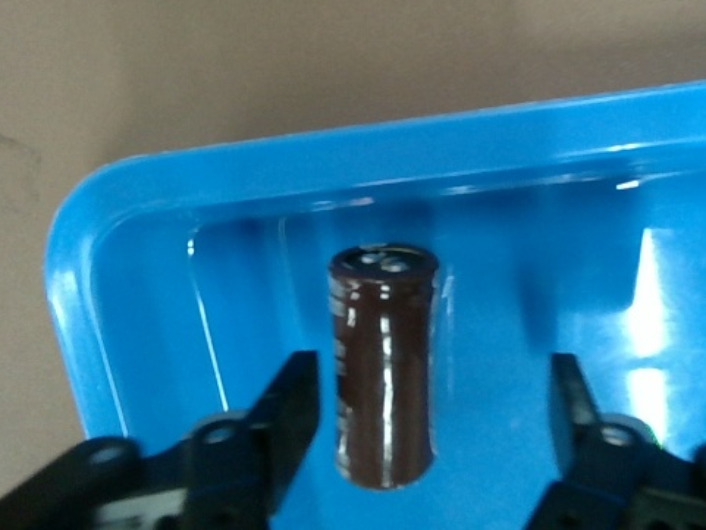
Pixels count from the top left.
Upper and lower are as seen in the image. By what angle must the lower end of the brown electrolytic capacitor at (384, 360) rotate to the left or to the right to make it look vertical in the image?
turn it to the right by 2 degrees

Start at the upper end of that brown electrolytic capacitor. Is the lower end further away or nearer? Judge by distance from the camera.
further away

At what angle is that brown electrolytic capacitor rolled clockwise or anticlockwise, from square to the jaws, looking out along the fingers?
clockwise by 4 degrees

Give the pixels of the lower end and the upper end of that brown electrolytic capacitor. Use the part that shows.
(380, 491) and (387, 243)

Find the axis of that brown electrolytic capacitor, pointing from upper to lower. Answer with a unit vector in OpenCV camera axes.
[-0.01, 0.95, 0.32]

